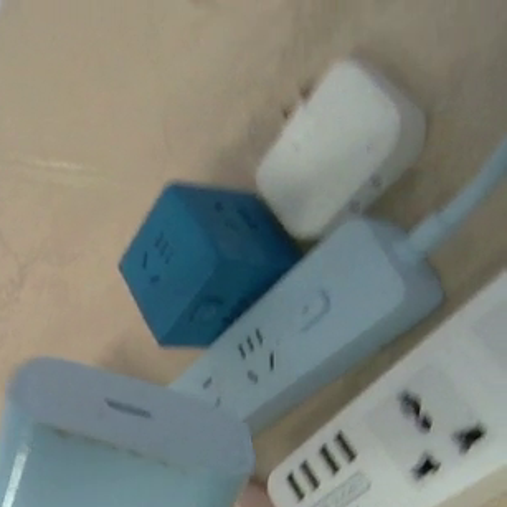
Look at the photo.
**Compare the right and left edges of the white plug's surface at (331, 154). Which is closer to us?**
right

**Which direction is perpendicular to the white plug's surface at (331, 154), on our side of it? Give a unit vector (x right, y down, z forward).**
x=-0.71, y=-0.11, z=-0.70

